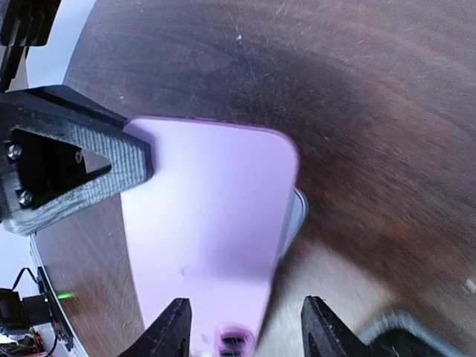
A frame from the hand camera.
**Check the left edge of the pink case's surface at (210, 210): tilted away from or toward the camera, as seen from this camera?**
away

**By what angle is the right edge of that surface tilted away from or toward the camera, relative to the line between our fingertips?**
6° toward

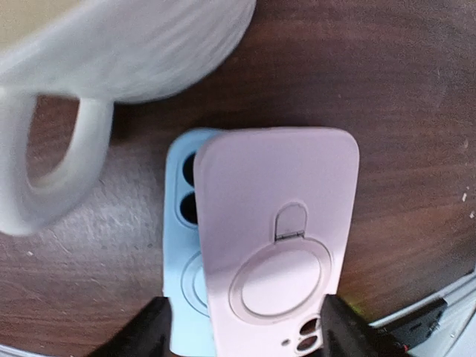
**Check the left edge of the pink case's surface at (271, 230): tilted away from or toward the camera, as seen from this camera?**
toward

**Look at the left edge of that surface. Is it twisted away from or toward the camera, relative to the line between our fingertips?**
toward

